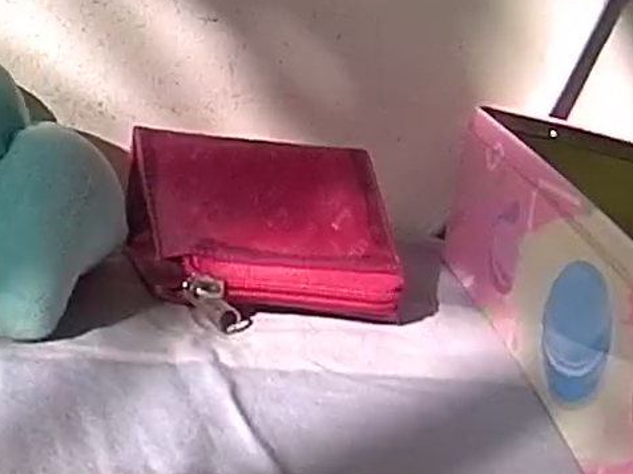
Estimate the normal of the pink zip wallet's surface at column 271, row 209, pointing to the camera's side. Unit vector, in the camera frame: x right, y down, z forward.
x=0.33, y=-0.60, z=-0.73
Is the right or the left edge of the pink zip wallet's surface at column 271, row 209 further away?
the right edge
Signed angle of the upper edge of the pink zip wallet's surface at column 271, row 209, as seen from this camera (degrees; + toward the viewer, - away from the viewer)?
-41
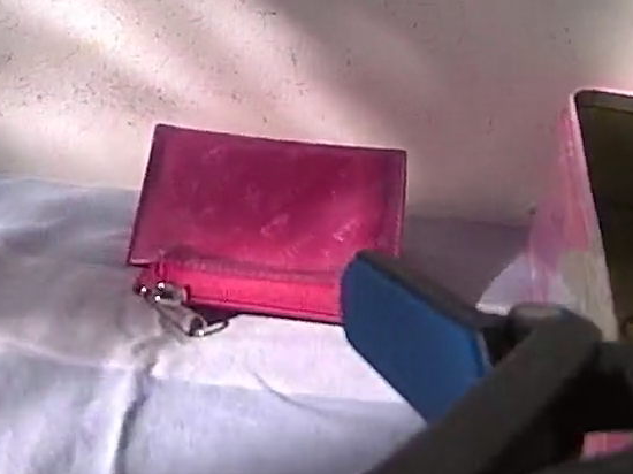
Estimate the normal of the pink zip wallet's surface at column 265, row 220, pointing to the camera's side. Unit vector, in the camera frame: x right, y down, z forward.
x=0.06, y=-0.46, z=-0.89
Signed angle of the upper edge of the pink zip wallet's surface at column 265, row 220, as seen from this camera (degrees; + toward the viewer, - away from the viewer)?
-28
